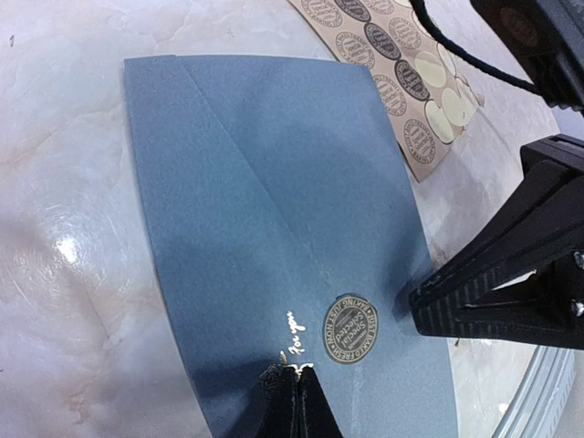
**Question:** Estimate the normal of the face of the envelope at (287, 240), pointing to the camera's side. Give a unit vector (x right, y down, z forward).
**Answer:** (0.46, -0.19, -0.87)

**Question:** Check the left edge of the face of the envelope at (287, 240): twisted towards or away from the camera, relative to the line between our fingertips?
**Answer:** Towards

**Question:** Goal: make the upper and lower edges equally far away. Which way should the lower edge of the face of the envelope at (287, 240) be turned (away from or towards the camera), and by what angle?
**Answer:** Turn it 8° away from the camera

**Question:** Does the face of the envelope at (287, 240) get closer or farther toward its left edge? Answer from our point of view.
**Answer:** Closer

